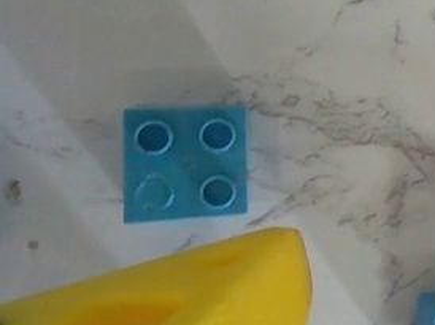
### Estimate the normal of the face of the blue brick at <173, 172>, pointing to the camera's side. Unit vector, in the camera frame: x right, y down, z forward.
(-0.10, 0.15, -0.98)

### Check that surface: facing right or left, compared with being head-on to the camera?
left

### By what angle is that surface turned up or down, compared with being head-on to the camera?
9 degrees down

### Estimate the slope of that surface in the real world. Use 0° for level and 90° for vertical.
4 degrees

